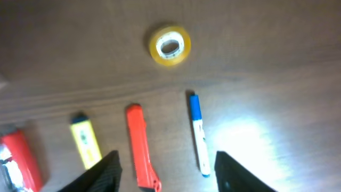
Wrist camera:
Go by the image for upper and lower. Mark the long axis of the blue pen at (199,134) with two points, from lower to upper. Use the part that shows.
(206,177) and (193,94)
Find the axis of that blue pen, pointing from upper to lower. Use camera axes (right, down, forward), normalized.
[0.19, 0.96, 0.21]
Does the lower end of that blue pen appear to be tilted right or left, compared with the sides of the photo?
right
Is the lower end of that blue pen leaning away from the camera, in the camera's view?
yes
